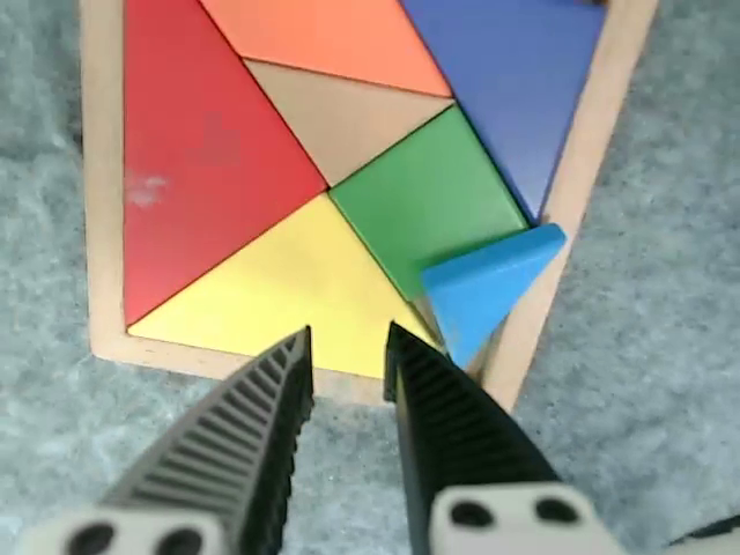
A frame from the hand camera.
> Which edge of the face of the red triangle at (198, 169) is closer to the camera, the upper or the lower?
upper
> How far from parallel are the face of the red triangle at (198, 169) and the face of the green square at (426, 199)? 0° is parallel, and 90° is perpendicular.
2 degrees
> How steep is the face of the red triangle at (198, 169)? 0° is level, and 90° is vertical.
1 degree
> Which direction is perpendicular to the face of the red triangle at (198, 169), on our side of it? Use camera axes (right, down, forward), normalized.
x=-0.03, y=0.48, z=-0.88
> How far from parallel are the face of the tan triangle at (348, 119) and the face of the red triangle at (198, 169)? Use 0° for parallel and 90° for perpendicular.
3 degrees
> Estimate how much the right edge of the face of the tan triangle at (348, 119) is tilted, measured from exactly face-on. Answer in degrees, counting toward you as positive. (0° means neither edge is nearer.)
3
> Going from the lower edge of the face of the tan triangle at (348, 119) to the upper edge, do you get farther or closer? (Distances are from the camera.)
closer
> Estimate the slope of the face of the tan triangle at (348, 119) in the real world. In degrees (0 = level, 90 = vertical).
4 degrees
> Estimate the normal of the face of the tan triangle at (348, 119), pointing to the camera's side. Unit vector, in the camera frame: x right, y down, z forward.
x=-0.01, y=0.43, z=-0.90
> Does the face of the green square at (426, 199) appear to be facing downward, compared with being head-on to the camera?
yes
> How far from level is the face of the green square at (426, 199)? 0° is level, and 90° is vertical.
2 degrees
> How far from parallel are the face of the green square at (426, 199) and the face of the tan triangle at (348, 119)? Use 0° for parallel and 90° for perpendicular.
3 degrees
